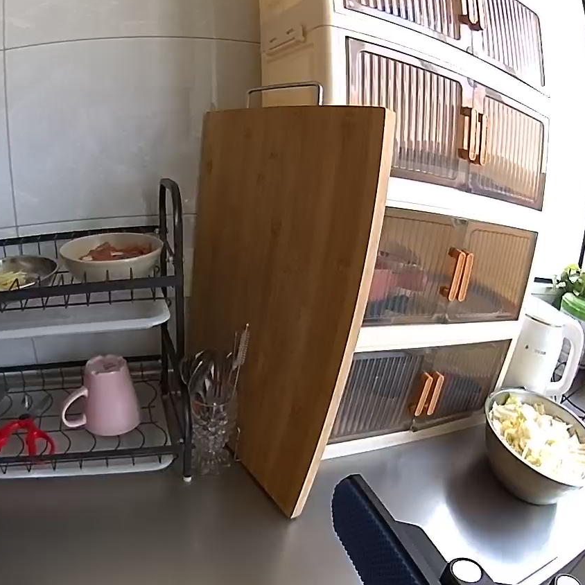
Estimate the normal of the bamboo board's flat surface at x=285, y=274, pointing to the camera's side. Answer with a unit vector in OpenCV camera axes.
(-0.77, 0.04, -0.64)
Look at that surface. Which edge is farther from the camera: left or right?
The left edge
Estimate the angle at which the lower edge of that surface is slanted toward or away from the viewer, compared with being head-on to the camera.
2 degrees away from the viewer
